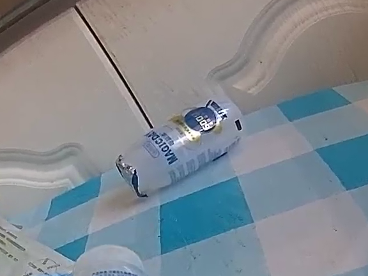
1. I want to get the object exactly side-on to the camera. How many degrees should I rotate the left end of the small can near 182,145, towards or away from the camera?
Turn it away from the camera by 15 degrees
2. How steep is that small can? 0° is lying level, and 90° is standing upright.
2 degrees
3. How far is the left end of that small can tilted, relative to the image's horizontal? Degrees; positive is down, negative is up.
32
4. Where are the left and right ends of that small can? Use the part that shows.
126,182 and 240,111
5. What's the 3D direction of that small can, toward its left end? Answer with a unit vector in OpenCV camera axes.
(-0.81, 0.53, -0.26)
